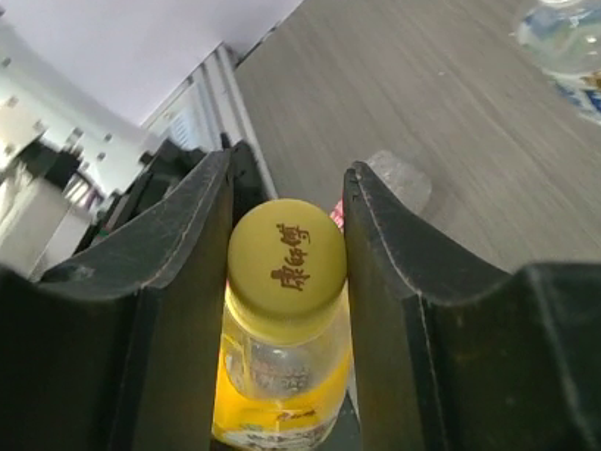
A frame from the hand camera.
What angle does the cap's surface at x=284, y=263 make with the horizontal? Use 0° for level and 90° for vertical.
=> 42 degrees.
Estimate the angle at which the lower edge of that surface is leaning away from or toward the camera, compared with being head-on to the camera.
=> 20 degrees toward the camera.
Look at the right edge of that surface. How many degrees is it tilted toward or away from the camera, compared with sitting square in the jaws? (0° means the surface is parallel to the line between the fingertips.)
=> 1 degree away from the camera.
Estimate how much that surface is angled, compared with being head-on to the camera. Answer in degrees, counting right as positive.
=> 0
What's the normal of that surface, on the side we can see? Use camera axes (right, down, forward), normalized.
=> (0.02, -0.40, -0.91)
